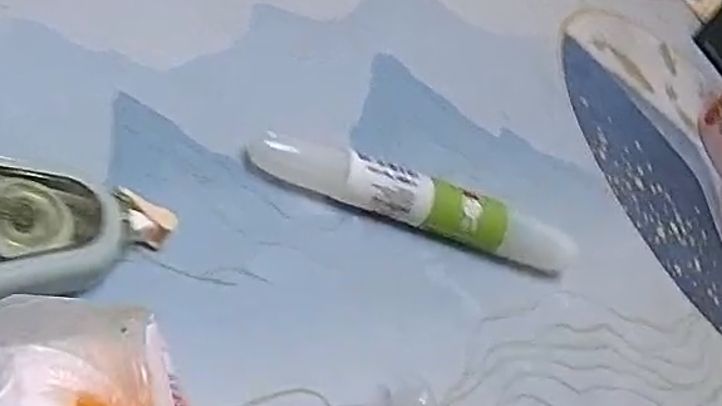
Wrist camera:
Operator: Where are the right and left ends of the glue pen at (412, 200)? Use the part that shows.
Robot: (573, 260) and (248, 144)
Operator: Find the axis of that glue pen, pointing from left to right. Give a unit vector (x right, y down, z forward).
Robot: [0.86, 0.28, 0.43]
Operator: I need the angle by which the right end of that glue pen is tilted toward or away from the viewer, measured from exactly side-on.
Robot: 29 degrees away
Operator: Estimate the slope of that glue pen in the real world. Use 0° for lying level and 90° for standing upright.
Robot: 2 degrees
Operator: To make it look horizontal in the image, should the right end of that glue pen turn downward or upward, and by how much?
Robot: turn it 20 degrees up
